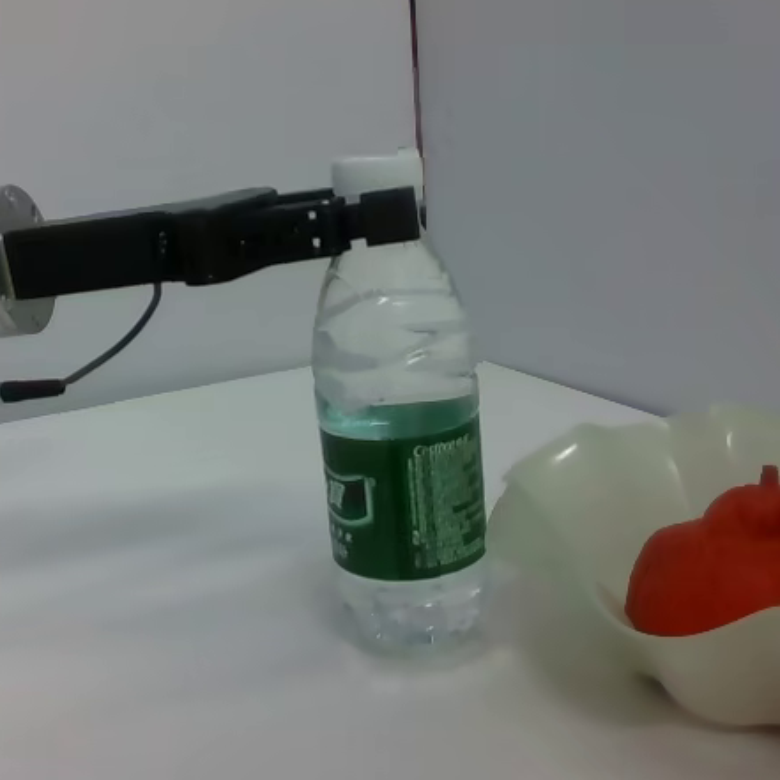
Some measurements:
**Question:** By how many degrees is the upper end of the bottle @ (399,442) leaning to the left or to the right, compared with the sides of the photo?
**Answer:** left by 5°

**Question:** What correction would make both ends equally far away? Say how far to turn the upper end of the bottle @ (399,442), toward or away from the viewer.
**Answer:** turn it away from the viewer by 12°

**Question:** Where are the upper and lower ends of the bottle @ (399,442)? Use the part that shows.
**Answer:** (382,243) and (417,649)

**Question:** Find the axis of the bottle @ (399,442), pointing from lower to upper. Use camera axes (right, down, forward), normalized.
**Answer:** x=-0.08, y=-0.99, z=-0.15

